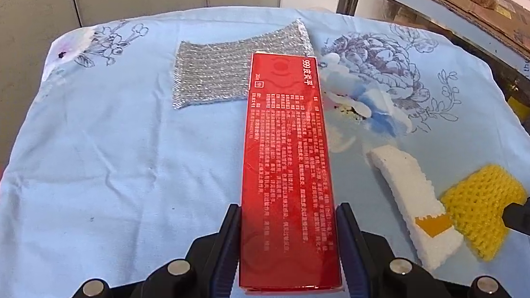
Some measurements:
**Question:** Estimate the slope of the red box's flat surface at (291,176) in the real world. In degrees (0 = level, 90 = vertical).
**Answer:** 5 degrees

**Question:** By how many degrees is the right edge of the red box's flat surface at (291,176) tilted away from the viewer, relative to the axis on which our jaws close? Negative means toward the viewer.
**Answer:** 5

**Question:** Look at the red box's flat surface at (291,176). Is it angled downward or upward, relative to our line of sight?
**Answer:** up

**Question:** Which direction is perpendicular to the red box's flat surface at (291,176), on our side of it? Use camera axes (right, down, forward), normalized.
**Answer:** (0.03, -0.55, -0.84)

